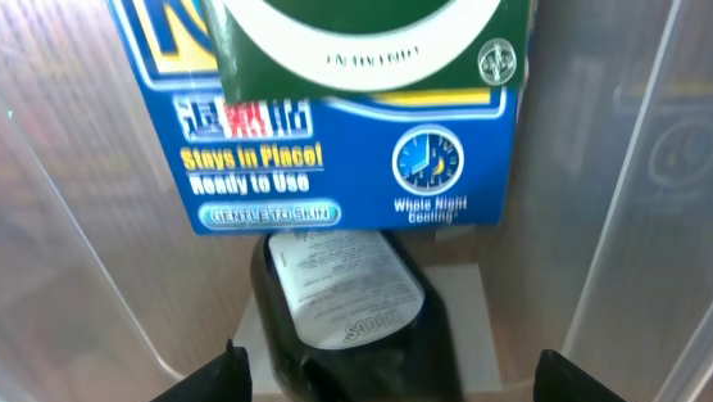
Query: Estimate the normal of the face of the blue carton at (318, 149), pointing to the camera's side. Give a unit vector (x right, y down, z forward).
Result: [-0.07, 0.53, -0.85]
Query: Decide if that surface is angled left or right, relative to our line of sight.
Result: left
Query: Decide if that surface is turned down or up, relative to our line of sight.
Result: down
